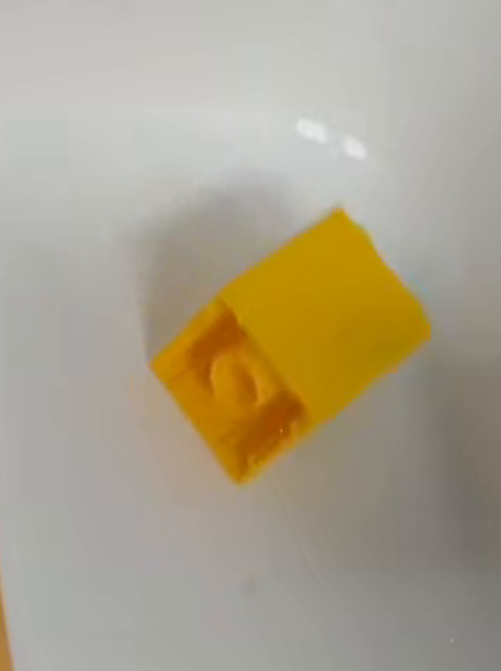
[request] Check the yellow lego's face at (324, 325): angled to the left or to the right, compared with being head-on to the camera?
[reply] To the right.
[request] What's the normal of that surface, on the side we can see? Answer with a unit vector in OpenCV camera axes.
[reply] x=0.50, y=-0.43, z=-0.75
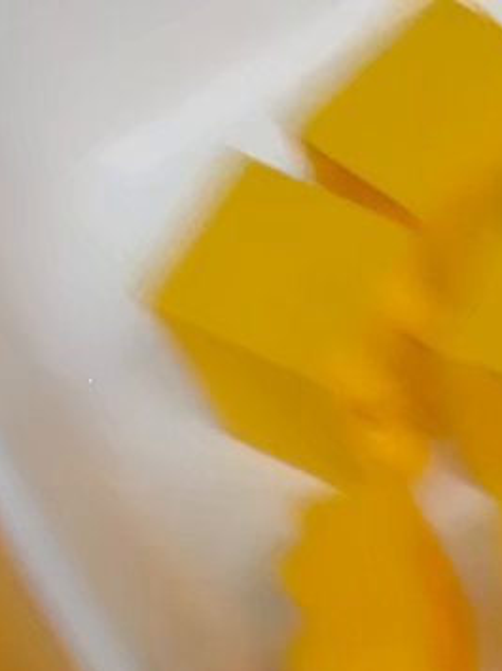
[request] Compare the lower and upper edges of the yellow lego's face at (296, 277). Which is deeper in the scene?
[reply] The upper edge.
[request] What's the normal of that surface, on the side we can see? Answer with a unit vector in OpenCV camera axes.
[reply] x=-0.34, y=-0.64, z=-0.69
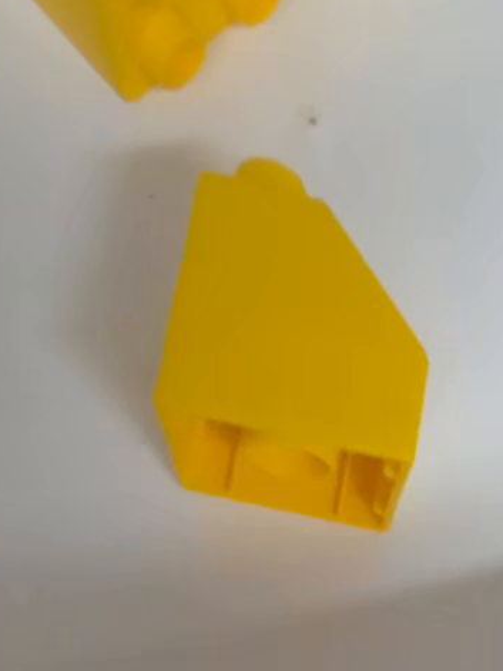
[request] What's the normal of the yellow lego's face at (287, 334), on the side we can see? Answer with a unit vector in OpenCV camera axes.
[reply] x=-0.02, y=-0.39, z=-0.92
